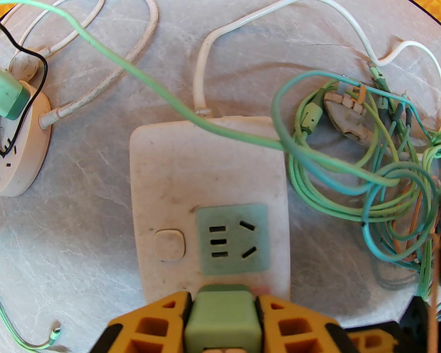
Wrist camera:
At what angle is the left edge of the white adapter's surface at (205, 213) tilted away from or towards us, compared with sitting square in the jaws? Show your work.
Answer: Normal (right, down, forward): x=0.05, y=-0.09, z=-0.99
Line between the fingertips: x=1.00, y=0.00, z=0.06
Result: 1° away.
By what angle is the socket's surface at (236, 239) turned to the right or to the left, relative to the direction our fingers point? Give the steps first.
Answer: Normal (right, down, forward): x=0.05, y=-0.10, z=-0.99
Fingers: x=-0.05, y=-0.43, z=0.90
Result: 1° left.
